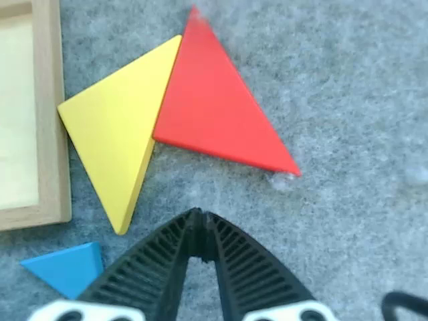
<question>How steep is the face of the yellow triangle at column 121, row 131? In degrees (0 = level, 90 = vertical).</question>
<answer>0 degrees</answer>
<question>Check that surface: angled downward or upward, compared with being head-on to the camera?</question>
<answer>Upward</answer>
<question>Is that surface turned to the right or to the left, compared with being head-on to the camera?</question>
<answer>To the left</answer>
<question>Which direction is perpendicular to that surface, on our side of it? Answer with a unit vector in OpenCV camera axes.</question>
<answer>x=-0.11, y=-0.15, z=-0.98</answer>
